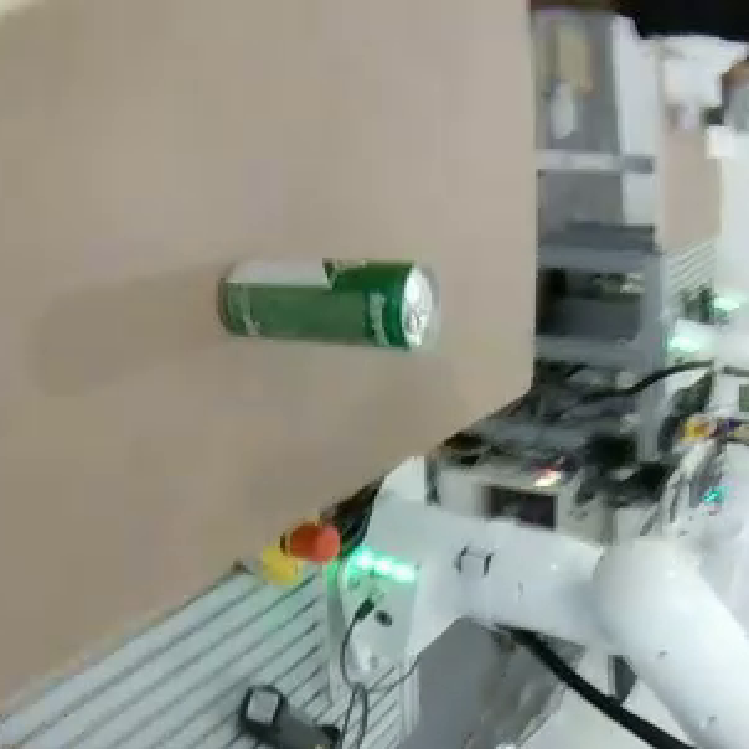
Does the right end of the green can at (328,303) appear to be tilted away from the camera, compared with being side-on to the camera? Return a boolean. false
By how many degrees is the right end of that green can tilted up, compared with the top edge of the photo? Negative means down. 0
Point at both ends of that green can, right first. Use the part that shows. (438,305) and (219,304)
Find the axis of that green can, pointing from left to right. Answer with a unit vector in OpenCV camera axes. x=0.90, y=0.04, z=-0.44
